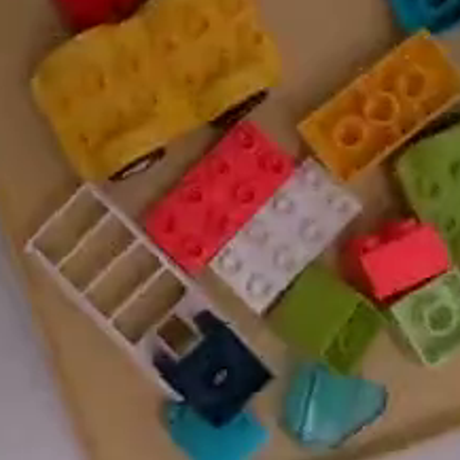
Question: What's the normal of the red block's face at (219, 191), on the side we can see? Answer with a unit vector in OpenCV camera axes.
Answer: (0.13, -0.09, -0.99)

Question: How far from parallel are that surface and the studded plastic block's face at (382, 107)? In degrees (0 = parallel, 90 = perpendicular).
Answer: 3 deg

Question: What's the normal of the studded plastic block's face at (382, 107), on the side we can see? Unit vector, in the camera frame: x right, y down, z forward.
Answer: (0.13, -0.04, -0.99)

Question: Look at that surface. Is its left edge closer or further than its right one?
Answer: Closer

